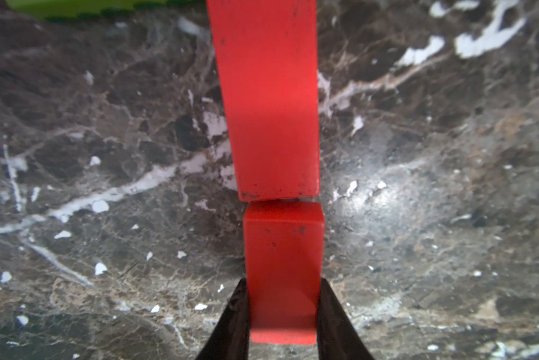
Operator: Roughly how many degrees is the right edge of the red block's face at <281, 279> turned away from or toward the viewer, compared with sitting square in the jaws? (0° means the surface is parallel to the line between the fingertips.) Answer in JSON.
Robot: {"direction": "toward", "degrees": 3}
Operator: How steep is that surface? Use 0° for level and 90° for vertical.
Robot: 3°
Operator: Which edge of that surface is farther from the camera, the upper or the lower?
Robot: The lower edge
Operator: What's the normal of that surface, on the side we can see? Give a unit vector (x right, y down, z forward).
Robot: [-0.11, 0.33, -0.94]
